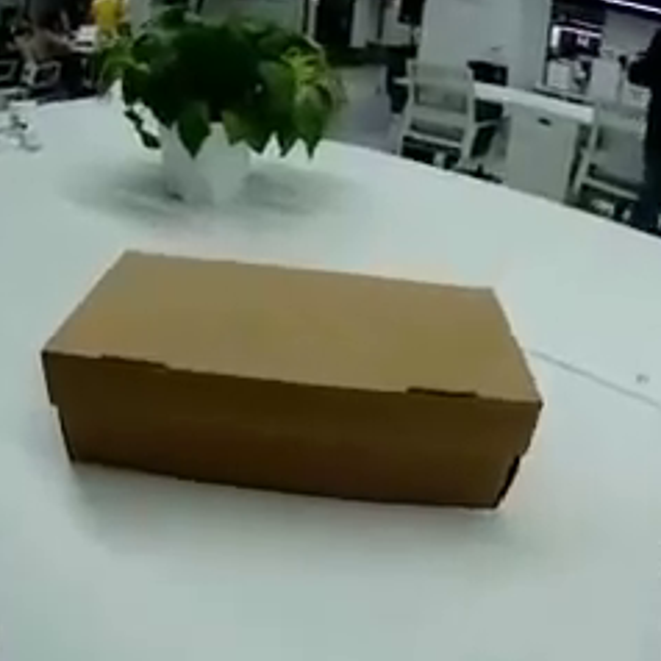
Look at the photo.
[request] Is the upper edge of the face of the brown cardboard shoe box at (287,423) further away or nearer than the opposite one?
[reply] nearer
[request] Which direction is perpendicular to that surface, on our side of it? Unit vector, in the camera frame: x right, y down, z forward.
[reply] (-0.05, 0.51, -0.86)
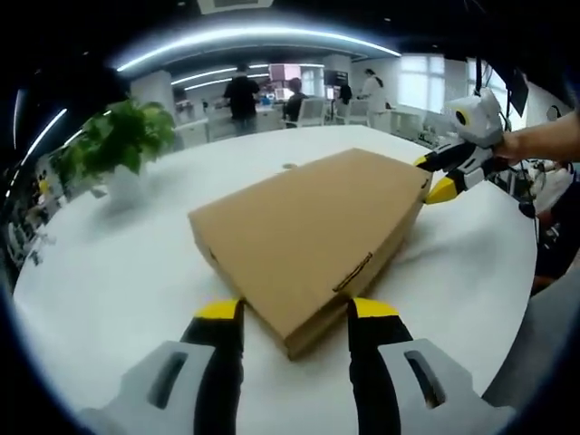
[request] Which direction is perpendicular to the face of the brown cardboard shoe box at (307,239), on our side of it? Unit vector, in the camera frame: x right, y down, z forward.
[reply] (-0.05, -0.79, -0.61)
